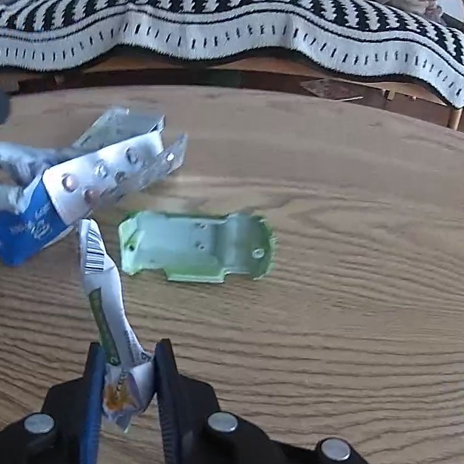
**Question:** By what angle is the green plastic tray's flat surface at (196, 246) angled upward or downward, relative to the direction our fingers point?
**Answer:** 7 deg downward

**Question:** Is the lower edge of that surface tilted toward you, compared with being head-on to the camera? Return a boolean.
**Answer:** false

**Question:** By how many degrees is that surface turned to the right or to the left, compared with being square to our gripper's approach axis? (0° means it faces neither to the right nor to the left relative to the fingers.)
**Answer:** 17 deg to the left

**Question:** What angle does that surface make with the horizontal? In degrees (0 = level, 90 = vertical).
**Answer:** 61 deg

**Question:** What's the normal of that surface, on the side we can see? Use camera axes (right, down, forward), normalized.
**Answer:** [-0.02, 0.27, -0.96]

